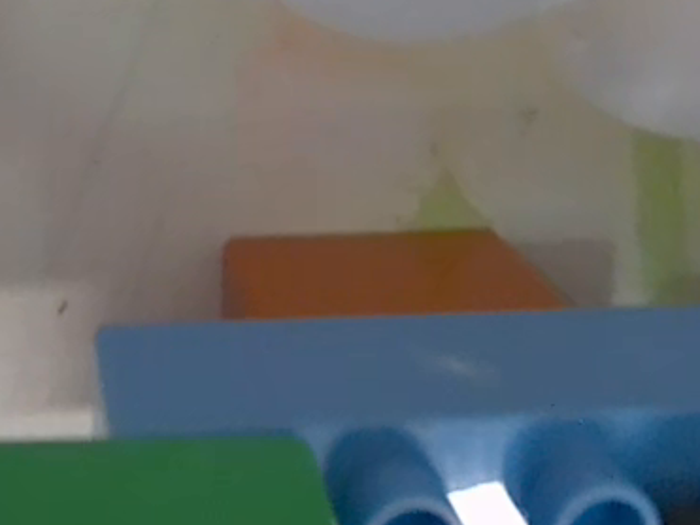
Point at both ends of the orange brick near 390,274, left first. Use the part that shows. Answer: 224,279 and 564,268
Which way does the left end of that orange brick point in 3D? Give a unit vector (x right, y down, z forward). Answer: (-0.94, 0.04, -0.35)
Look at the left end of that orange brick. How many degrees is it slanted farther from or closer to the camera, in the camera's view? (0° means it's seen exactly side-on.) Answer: closer by 23 degrees
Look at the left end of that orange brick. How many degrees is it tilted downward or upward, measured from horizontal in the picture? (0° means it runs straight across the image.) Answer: down by 2 degrees
